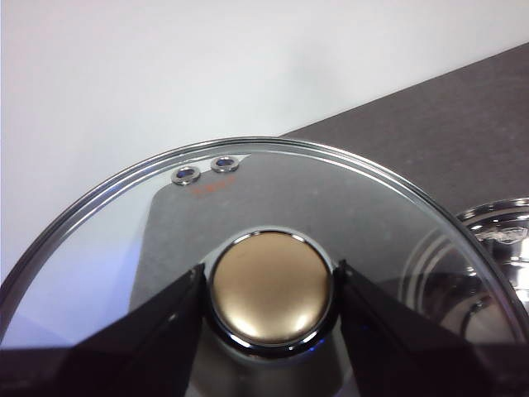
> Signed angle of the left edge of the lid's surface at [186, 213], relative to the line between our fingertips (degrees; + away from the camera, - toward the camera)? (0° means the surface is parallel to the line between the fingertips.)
-2
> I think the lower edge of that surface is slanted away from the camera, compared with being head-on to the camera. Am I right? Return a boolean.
false
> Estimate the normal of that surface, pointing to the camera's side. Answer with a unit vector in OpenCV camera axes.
x=0.01, y=-0.52, z=-0.85
